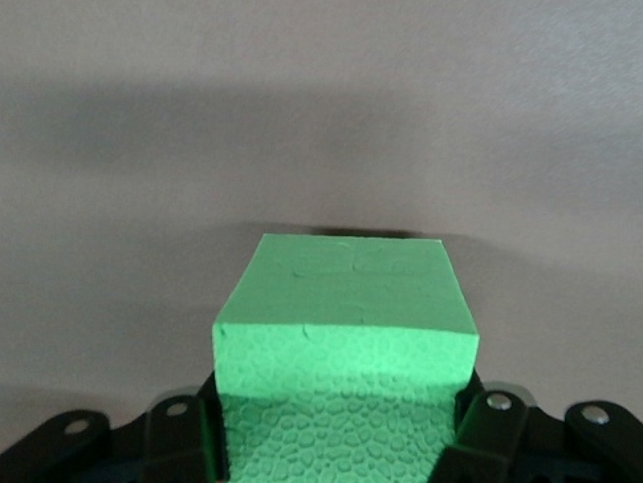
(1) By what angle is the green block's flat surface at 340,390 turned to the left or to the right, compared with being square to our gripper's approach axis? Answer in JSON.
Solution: {"direction": "right", "degrees": 2}
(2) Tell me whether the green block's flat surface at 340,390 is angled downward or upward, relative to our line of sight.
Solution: down
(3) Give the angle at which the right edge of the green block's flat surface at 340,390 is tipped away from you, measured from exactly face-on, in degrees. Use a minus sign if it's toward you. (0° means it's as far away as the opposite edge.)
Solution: -2
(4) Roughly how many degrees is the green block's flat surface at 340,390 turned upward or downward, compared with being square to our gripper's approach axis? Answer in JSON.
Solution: {"direction": "down", "degrees": 1}
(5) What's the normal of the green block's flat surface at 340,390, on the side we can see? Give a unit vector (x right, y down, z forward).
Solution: [-0.07, 0.28, -0.96]
